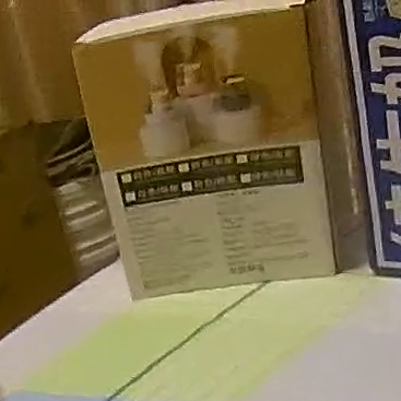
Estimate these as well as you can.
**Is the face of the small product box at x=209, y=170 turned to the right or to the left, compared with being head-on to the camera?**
Left.

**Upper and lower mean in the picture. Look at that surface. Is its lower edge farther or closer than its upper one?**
Farther.

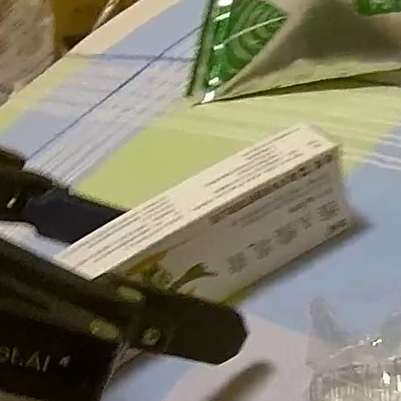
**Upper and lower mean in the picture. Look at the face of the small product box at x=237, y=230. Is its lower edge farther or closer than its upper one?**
Farther.

